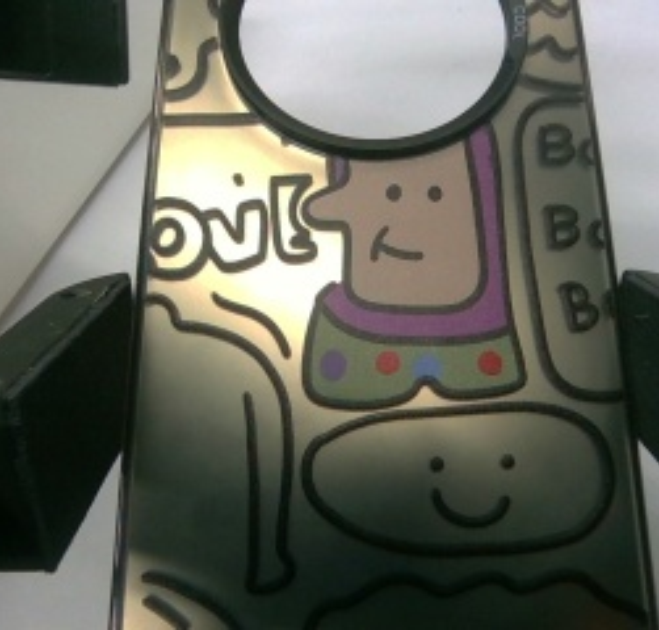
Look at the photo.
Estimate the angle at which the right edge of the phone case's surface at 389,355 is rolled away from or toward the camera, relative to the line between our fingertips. 2 degrees toward
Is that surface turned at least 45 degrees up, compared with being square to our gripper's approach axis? no
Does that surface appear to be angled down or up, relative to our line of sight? up
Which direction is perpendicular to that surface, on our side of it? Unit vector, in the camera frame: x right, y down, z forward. [-0.03, -0.25, -0.97]
